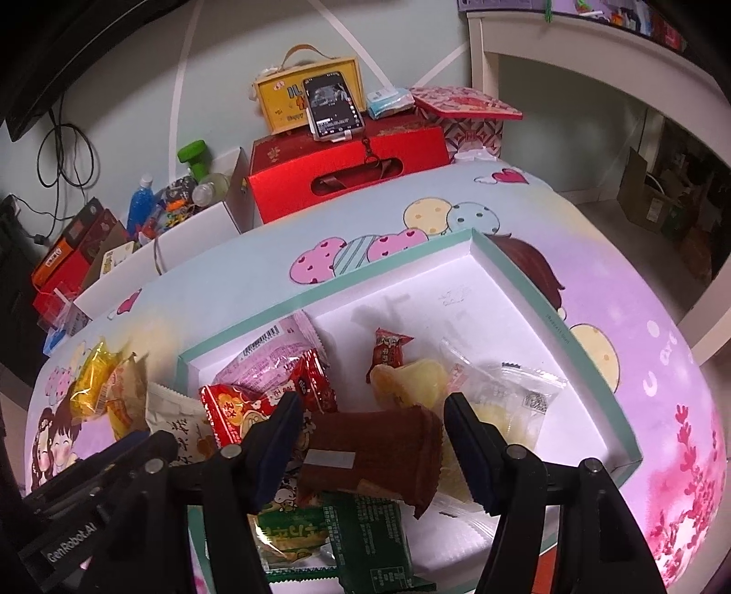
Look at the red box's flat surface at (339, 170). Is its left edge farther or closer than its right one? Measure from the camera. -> closer
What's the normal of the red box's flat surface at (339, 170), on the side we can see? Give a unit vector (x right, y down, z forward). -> [0.23, 0.42, -0.88]
